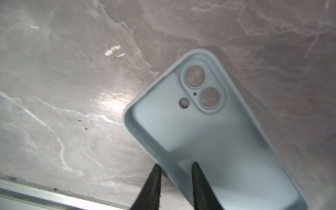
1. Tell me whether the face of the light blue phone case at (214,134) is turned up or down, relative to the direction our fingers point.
Up
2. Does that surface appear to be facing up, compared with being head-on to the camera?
No
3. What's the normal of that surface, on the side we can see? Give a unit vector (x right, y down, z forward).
(-0.09, 0.24, -0.97)
